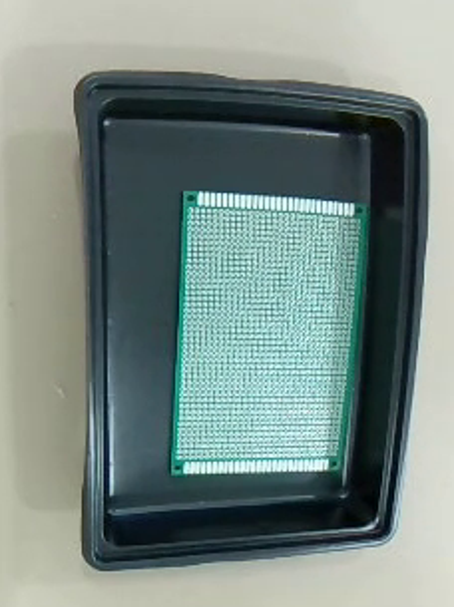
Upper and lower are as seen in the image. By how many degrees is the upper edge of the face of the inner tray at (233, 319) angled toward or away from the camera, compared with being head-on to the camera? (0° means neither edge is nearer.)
Toward by 10 deg
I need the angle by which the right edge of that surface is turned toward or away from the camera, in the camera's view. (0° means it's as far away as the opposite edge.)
Away by 17 deg
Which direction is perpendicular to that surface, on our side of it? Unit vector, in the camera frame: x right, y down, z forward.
[0.28, 0.15, -0.95]
